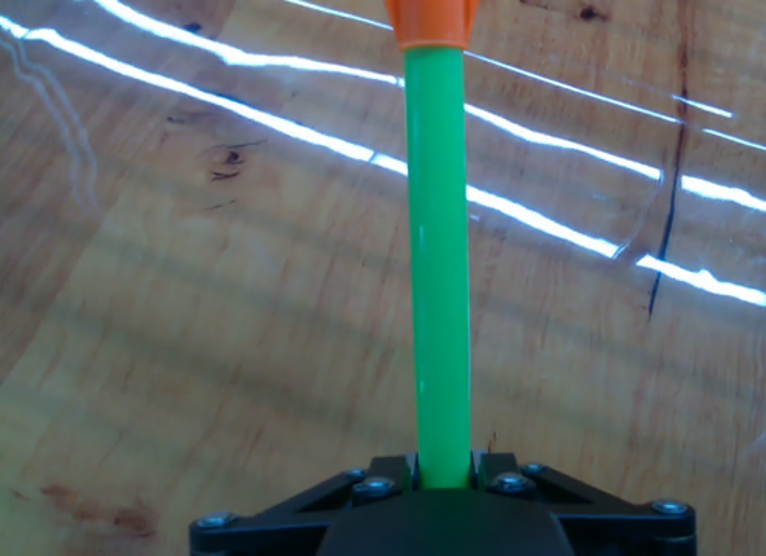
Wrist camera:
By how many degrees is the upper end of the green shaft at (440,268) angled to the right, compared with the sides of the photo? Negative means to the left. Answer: -2
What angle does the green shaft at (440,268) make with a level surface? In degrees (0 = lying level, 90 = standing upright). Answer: 28 degrees
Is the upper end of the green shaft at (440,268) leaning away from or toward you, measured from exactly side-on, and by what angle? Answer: toward by 5 degrees
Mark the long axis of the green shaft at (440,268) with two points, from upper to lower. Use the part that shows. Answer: (432,48) and (449,487)
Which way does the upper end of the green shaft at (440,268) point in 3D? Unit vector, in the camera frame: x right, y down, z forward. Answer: (-0.05, -0.99, -0.09)
